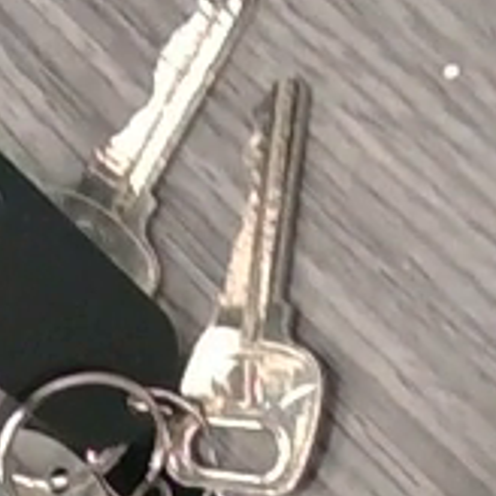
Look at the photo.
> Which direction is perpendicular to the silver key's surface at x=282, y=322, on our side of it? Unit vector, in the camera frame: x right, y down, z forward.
[-0.48, -0.20, -0.86]
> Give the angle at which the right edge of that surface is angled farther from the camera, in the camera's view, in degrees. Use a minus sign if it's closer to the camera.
-27
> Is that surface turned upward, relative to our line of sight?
yes
